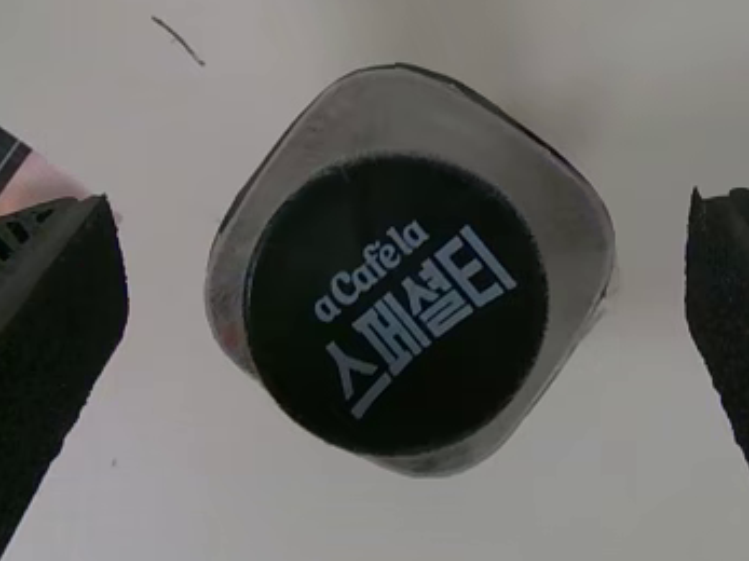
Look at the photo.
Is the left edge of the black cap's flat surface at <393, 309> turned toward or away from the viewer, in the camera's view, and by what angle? 4° away
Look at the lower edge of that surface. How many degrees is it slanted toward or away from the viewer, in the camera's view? 7° away
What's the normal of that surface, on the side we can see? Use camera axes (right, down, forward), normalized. [-0.09, 0.08, -0.99]
